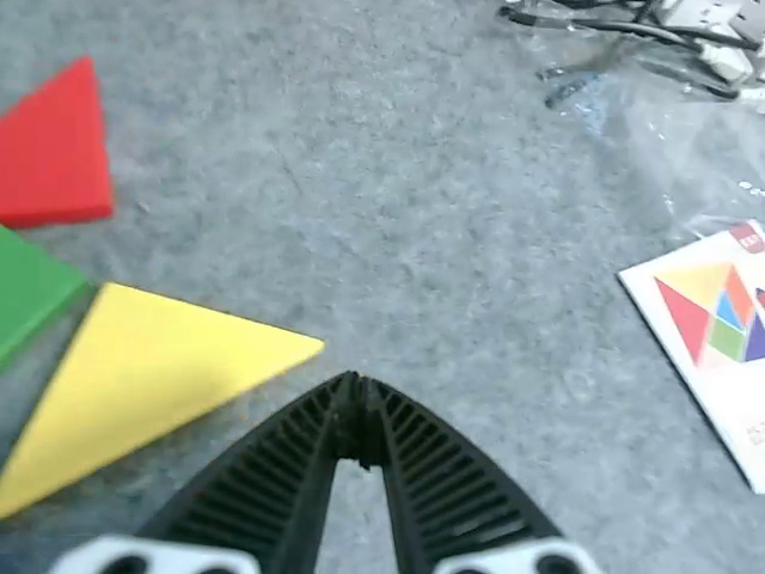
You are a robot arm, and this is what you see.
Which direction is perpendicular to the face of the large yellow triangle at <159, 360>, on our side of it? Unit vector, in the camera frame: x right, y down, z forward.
[0.16, -0.28, -0.95]
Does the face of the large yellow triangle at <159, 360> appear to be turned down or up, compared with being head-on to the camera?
up
